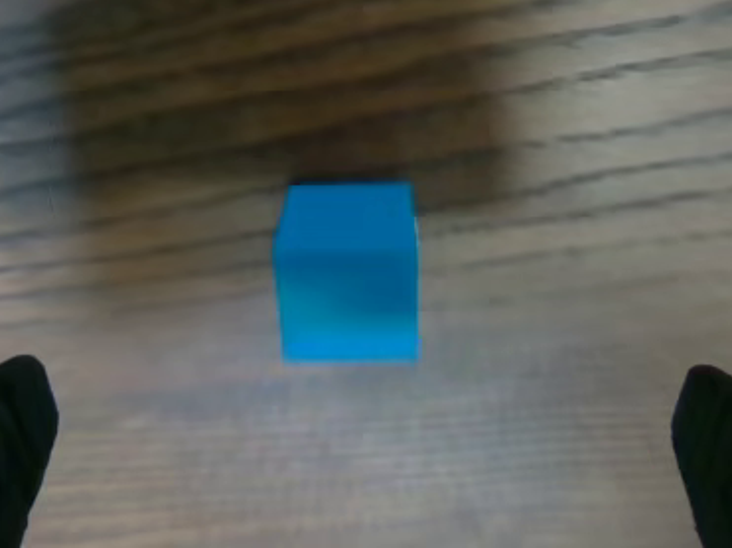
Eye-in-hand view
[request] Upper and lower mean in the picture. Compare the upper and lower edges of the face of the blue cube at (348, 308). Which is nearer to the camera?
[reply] Upper.
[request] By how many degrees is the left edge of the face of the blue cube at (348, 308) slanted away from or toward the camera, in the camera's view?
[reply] Away by 3°.
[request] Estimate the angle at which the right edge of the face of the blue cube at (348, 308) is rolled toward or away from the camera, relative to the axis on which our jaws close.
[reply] 0°.
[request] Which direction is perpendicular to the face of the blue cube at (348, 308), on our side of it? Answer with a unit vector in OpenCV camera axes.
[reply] [-0.01, 0.49, -0.87]
